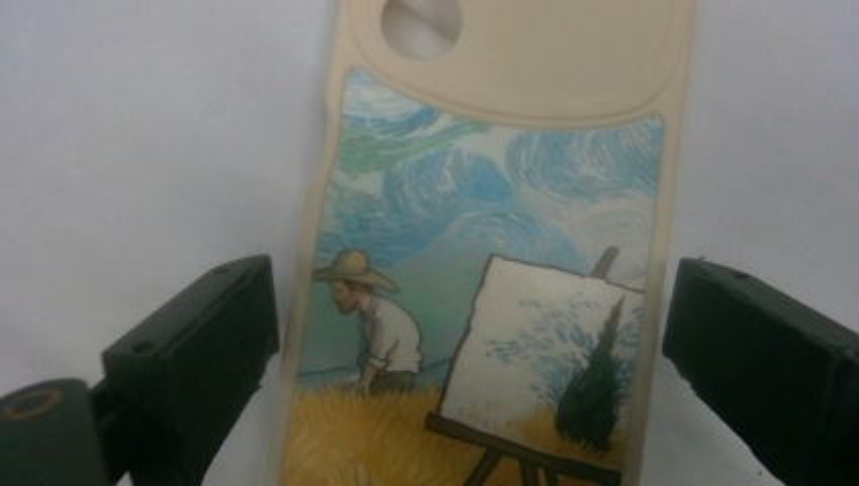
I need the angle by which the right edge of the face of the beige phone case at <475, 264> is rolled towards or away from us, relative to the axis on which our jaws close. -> away by 3 deg
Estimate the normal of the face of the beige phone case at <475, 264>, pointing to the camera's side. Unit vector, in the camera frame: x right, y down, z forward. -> [0.06, -0.10, -0.99]
